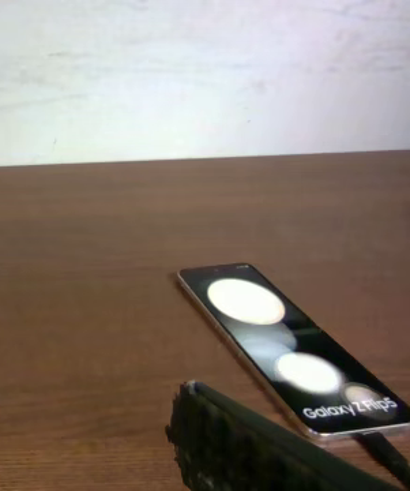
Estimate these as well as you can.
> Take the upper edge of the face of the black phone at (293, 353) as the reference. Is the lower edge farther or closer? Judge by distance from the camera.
Closer
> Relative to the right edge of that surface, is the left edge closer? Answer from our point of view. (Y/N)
Y
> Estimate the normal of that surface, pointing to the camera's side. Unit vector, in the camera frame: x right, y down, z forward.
x=0.21, y=-0.84, z=-0.50
